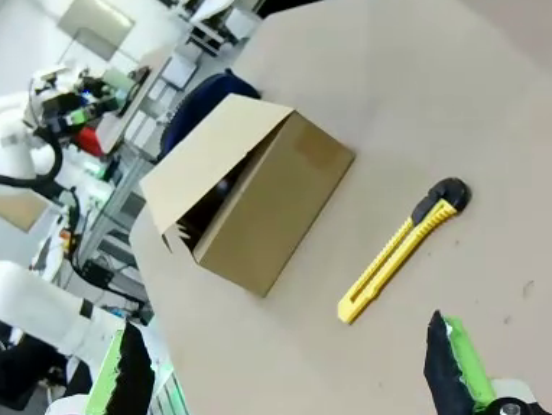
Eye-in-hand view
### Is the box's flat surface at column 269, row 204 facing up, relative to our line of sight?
No.

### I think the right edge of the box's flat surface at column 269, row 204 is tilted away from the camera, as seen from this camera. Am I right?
Yes.

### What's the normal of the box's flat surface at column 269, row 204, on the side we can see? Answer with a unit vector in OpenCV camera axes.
x=0.36, y=0.25, z=-0.90

